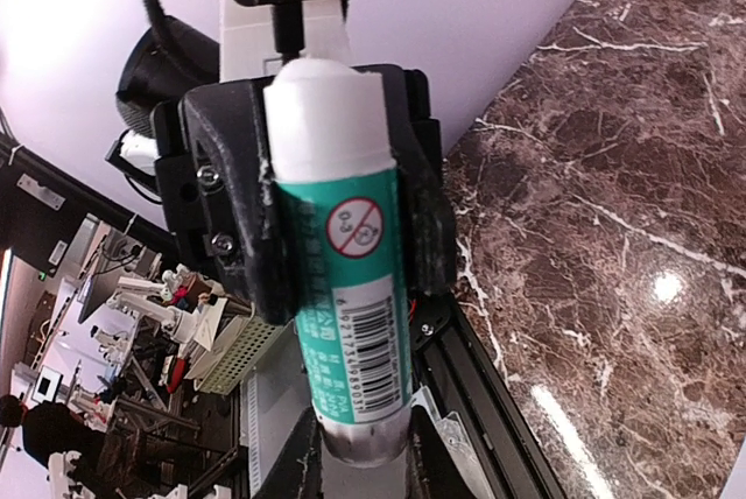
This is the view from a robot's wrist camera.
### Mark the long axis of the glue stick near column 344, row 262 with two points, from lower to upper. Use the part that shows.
column 377, row 466 and column 316, row 57

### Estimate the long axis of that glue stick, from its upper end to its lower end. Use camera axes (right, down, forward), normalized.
x=0.11, y=0.93, z=0.36

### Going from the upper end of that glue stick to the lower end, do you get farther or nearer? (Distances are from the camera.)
farther

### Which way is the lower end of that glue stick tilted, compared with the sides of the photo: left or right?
right

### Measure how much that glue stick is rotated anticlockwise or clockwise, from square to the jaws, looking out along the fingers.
7 degrees anticlockwise

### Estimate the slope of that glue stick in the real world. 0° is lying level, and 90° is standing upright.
42 degrees

